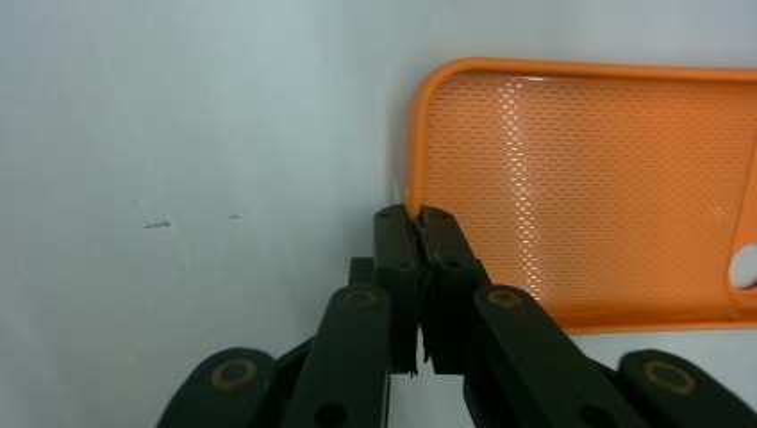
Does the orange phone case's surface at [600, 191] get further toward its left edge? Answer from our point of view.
No
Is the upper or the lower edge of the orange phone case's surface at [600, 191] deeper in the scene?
Lower
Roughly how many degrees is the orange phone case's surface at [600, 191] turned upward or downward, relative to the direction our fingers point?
4 degrees up
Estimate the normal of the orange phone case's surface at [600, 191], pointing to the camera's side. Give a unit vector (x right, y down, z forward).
x=0.13, y=0.23, z=-0.96
